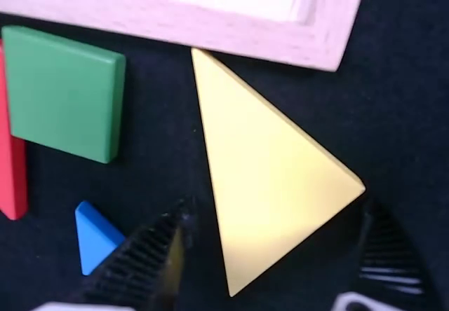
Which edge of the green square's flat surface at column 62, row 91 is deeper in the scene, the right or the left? the left edge
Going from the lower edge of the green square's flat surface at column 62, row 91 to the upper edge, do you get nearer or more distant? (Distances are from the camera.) nearer
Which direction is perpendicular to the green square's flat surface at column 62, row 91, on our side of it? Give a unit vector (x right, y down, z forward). x=-0.13, y=0.40, z=-0.91
